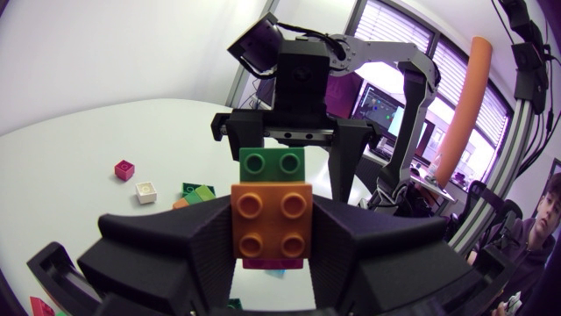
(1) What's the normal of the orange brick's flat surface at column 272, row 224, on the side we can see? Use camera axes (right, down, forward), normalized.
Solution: x=0.02, y=-0.02, z=-1.00
